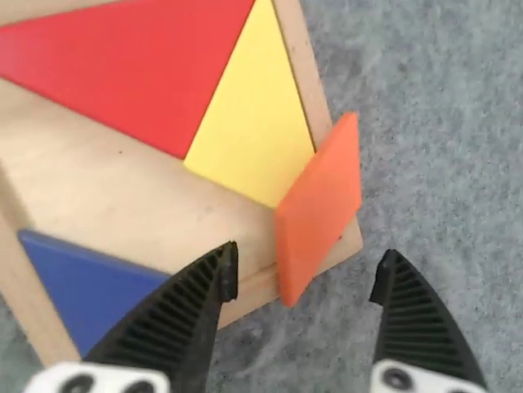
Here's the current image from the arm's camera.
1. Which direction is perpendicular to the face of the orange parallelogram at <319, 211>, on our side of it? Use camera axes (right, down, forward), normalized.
x=0.56, y=0.18, z=-0.81
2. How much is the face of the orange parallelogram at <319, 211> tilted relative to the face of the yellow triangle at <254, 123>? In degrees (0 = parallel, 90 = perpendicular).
8 deg.
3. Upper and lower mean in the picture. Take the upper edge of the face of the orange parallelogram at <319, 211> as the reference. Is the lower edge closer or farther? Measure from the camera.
Farther.
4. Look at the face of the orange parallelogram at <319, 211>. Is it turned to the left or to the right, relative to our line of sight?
To the right.
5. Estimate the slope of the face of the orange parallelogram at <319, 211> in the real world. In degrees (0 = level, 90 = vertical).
9 deg.
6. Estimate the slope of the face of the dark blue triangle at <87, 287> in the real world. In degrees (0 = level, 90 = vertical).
2 deg.
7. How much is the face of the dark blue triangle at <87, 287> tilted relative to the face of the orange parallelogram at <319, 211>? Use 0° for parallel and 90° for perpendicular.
9 deg.
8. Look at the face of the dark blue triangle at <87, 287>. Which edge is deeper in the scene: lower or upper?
The lower edge.
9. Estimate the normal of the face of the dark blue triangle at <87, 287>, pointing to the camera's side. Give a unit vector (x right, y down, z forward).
x=0.44, y=0.11, z=-0.89
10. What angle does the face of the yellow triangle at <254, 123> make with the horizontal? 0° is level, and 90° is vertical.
2 deg.
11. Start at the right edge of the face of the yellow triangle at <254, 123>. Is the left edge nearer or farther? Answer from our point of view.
Nearer.
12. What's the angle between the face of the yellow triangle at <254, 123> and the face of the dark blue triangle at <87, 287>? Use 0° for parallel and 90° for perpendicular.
2 deg.
